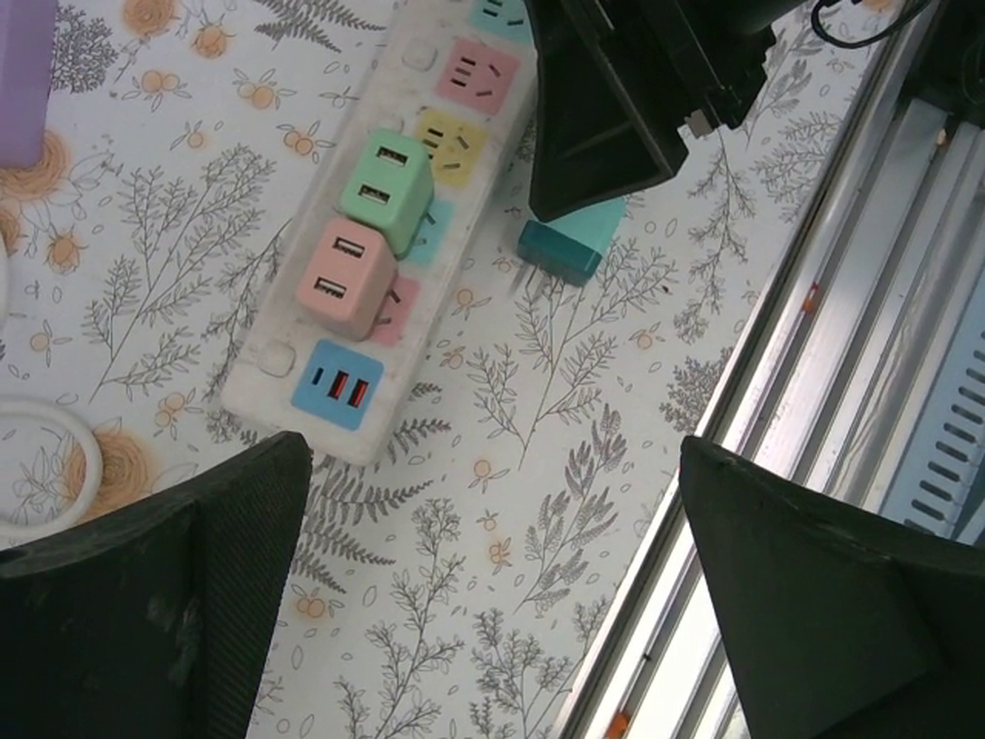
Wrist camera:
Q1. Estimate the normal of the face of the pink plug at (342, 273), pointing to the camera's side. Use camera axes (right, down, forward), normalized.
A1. [0.04, -0.13, -0.99]

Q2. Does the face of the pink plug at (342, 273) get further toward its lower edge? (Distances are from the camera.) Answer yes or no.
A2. No.

